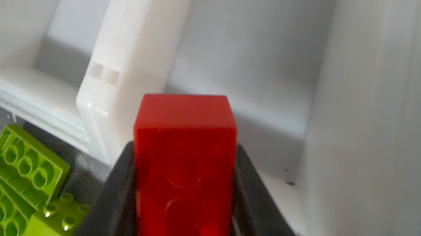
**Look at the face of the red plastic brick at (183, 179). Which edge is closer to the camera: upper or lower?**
Upper.

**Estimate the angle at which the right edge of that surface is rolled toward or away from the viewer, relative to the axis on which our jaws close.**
0°.

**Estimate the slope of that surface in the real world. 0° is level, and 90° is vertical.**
24°.

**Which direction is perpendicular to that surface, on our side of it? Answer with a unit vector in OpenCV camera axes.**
(0.10, 0.46, -0.88)

